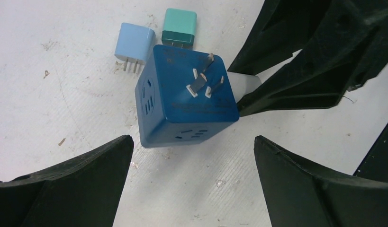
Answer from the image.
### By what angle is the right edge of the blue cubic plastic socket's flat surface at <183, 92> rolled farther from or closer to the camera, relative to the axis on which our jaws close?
28 degrees farther from the camera

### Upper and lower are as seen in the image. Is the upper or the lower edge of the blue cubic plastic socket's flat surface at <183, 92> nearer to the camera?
the lower edge

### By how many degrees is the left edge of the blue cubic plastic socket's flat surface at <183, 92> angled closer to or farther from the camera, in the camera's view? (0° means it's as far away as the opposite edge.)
27 degrees closer to the camera

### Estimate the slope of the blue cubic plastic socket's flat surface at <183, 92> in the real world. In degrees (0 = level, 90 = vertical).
33 degrees

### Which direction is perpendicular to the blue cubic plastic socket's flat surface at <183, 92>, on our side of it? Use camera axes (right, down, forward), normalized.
[0.43, -0.41, -0.80]

